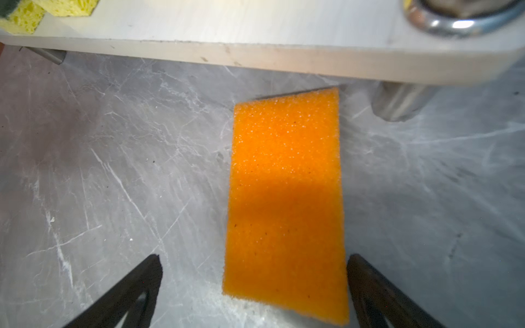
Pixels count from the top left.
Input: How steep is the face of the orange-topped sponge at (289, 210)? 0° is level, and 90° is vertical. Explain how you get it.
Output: Normal (right, down, forward): (-0.34, -0.18, -0.92)
Up: (-0.32, -0.19, -0.93)
Result: 1°
